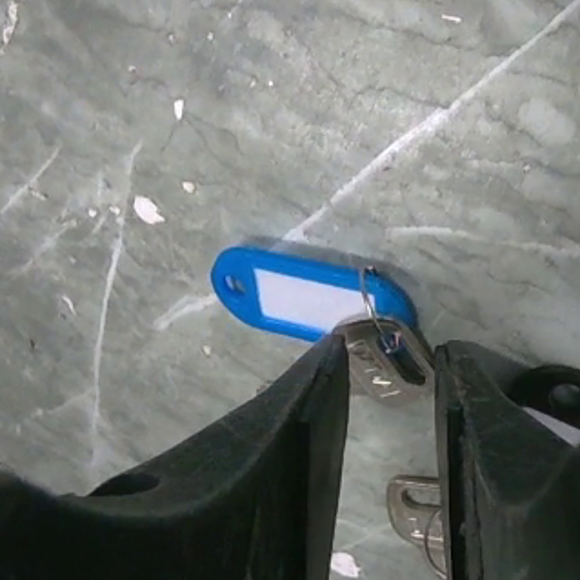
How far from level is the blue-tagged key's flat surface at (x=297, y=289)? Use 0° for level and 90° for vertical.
1°.
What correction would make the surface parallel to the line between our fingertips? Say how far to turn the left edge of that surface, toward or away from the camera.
Turn it toward the camera by 24°.
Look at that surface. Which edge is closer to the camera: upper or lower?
Upper.
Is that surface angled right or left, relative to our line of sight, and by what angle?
Left by 36°.
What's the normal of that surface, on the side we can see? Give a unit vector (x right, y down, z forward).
(-0.54, 0.41, -0.73)
